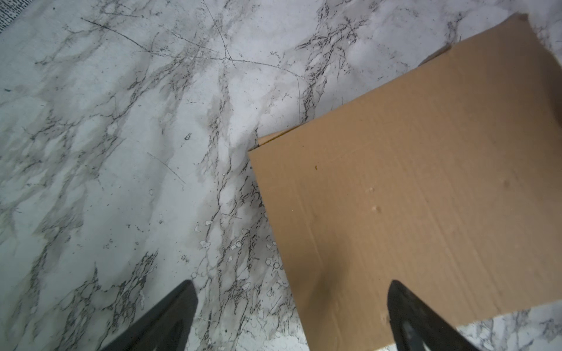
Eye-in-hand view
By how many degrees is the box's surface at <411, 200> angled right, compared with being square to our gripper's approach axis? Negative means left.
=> -15
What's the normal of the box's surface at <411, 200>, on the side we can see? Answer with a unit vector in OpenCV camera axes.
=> x=-0.23, y=-0.23, z=-0.95
